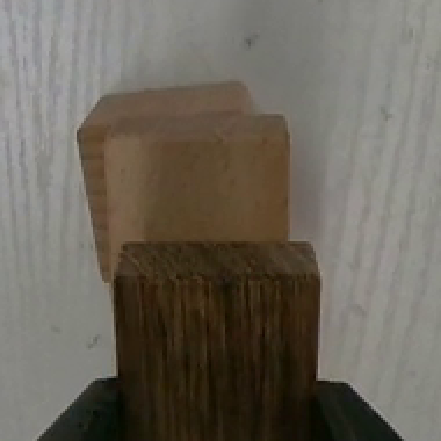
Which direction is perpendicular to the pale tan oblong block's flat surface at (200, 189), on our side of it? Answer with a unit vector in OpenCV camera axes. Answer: (-0.08, -0.05, -1.00)
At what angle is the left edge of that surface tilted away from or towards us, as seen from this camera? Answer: Away from us by 6°
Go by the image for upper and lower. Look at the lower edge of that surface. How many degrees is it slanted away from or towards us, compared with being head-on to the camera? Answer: Towards us by 5°
